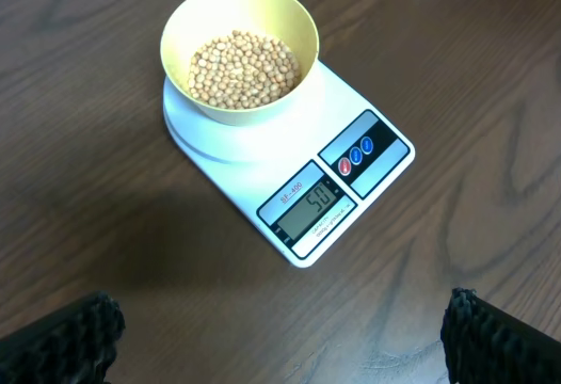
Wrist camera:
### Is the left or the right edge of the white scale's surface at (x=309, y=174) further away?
the right edge

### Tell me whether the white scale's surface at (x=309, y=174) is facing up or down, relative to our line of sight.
up

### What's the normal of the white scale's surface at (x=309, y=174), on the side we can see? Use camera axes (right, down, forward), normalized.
x=0.08, y=-0.26, z=-0.96

